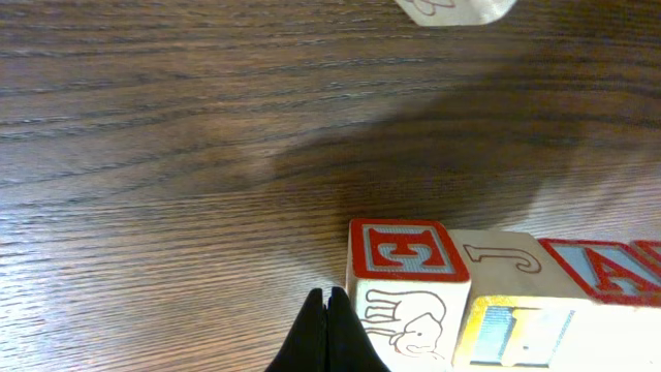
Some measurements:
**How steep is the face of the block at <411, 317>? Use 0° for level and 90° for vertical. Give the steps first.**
Normal (right, down, forward): (-0.02, 0.37, -0.93)
Up: (0.30, 0.39, -0.87)
Result: 19 degrees

